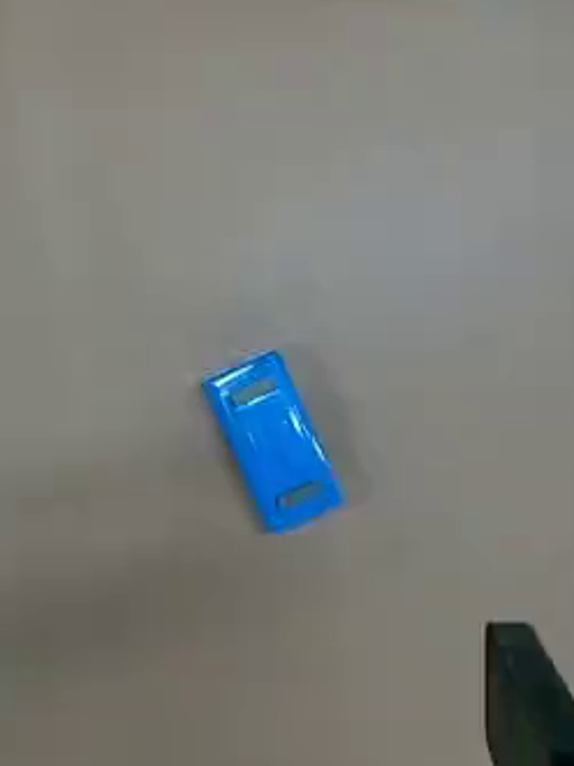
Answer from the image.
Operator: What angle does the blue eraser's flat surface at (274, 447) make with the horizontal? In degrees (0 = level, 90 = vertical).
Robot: 3 deg
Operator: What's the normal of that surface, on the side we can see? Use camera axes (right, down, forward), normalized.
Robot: x=0.08, y=0.05, z=-1.00
